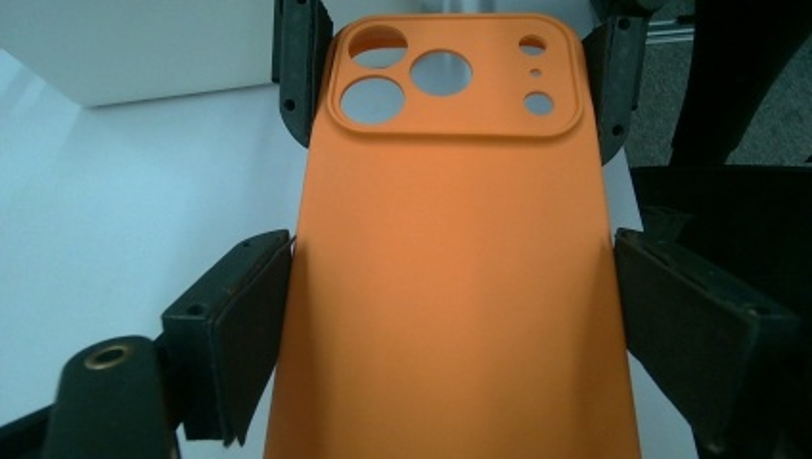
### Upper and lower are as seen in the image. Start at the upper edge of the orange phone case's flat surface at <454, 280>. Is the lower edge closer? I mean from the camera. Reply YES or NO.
YES

